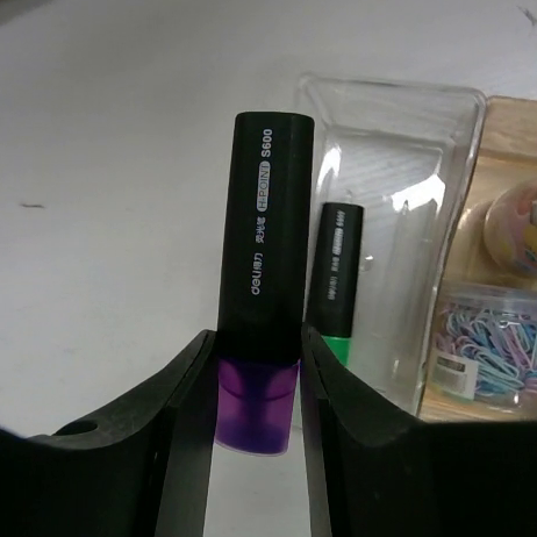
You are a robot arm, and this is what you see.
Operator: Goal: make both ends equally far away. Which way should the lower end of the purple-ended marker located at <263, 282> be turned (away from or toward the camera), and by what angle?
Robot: turn it 3 degrees toward the camera
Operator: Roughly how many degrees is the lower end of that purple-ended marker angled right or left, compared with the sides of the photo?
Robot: 5 degrees left
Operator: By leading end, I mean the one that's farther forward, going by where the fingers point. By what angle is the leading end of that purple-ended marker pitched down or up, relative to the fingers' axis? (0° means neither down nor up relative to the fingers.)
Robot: 42 degrees up
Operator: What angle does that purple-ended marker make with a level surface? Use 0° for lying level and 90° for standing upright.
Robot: 1 degree
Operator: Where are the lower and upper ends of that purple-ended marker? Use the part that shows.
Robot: <249, 454> and <277, 112>
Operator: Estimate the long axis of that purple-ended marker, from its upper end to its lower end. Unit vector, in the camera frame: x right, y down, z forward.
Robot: [-0.08, 1.00, 0.02]
